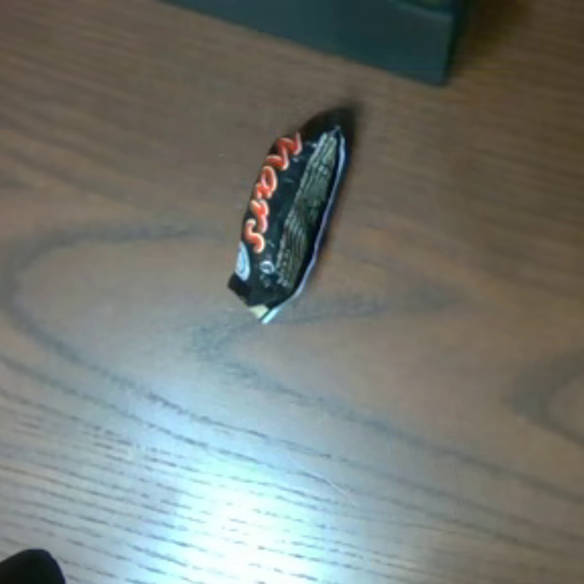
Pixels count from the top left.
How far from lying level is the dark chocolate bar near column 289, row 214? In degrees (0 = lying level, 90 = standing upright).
0 degrees.
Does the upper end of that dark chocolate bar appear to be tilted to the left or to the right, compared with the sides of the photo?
Right.
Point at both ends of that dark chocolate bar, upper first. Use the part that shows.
column 326, row 105 and column 254, row 318
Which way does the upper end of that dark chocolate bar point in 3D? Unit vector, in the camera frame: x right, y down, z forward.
(0.33, -0.94, -0.07)
